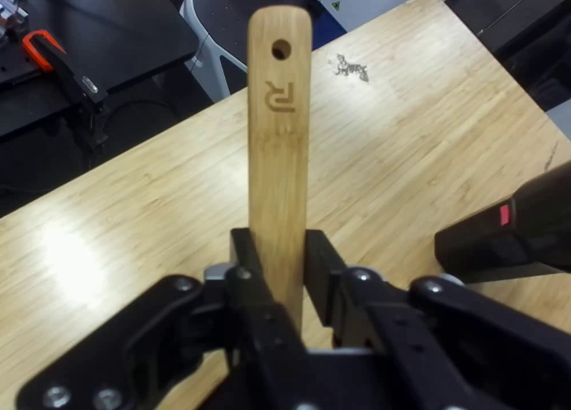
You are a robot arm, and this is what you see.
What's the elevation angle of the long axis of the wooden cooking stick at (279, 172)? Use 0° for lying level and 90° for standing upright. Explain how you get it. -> Ends: lower (282, 329); upper (276, 5)
Axis, upper to lower (right, down, forward): x=0.02, y=0.99, z=0.16
Up: x=0.47, y=-0.35, z=-0.81
Result: 28°
